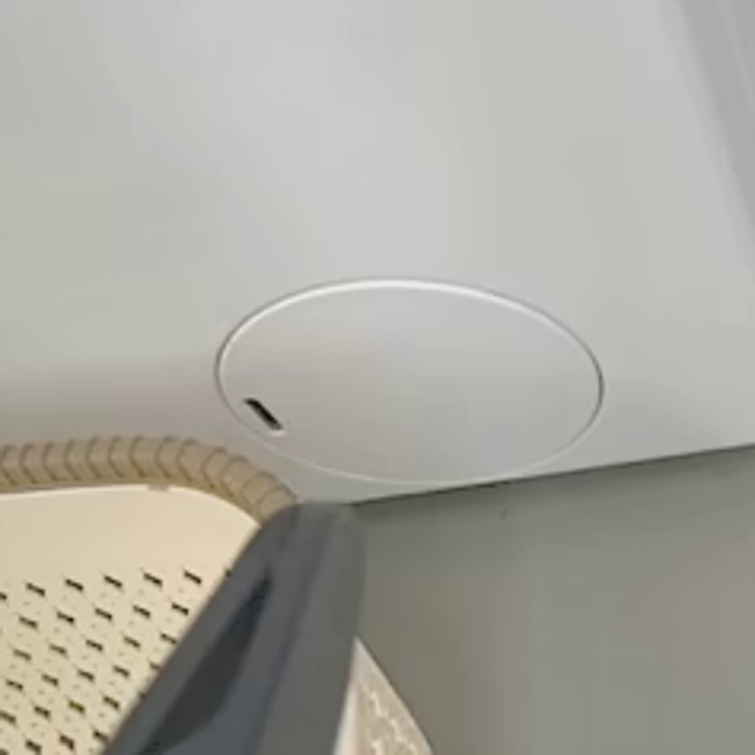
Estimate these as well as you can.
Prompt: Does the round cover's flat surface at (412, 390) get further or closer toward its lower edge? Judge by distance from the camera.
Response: Further.

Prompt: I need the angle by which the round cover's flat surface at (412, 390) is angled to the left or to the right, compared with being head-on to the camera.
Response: Left by 7°.

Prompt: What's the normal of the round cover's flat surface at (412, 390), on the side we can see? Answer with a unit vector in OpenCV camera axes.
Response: x=-0.08, y=0.83, z=-0.55

